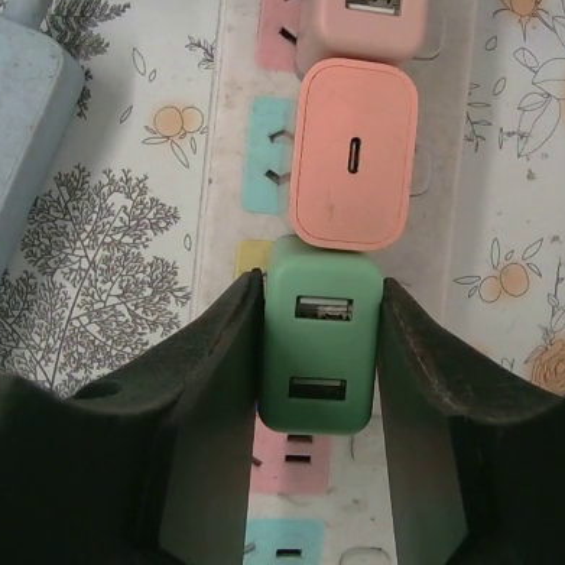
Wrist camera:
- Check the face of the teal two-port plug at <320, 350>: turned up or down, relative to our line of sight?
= Down.
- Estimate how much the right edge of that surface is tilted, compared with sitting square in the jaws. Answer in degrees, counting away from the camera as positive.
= 7
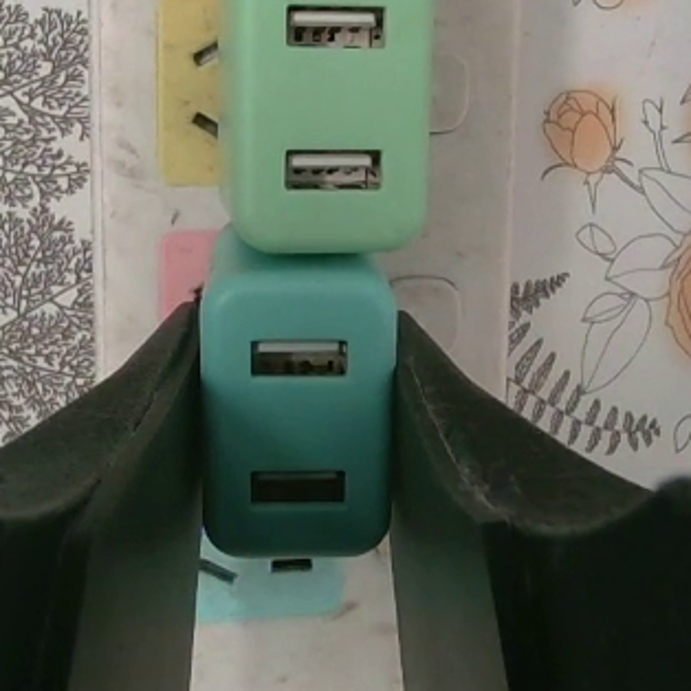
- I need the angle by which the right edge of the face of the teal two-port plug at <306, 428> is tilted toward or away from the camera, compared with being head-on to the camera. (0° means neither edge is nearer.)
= Away from the camera by 4°.
